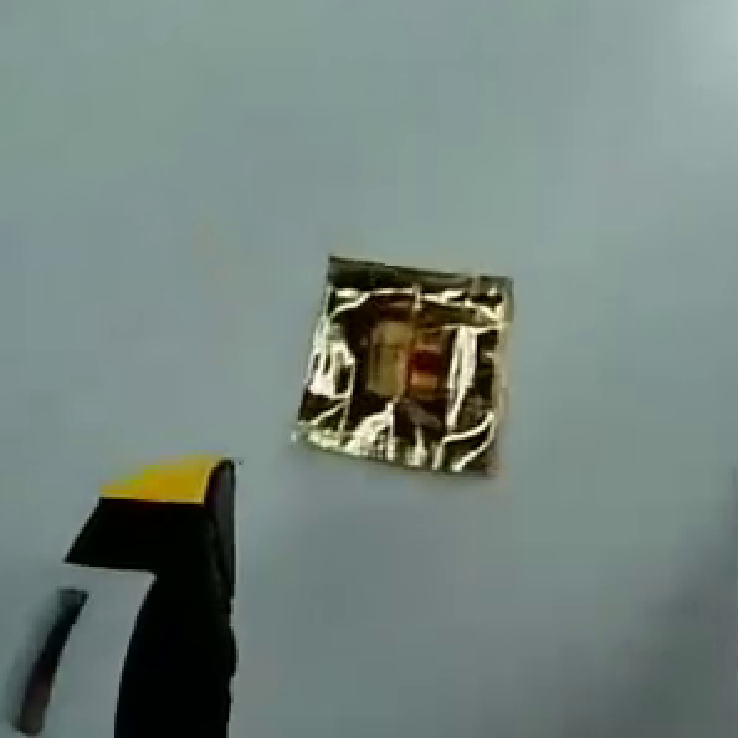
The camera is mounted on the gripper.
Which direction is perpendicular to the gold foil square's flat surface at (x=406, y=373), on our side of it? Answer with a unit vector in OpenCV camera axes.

[-0.22, -0.26, -0.94]

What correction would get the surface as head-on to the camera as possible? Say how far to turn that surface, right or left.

turn it right by 9 degrees

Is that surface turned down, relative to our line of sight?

no

